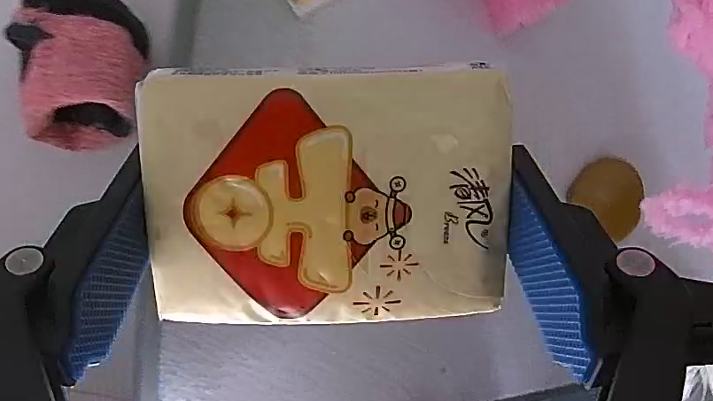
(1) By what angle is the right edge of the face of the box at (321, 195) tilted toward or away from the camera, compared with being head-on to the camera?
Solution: 0°.
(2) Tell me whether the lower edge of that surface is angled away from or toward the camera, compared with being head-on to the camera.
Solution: Away.
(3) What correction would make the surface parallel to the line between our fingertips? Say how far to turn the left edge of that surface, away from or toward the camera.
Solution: Turn it 1° away from the camera.
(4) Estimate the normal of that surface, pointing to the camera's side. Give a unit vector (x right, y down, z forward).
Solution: x=0.07, y=0.22, z=-0.97
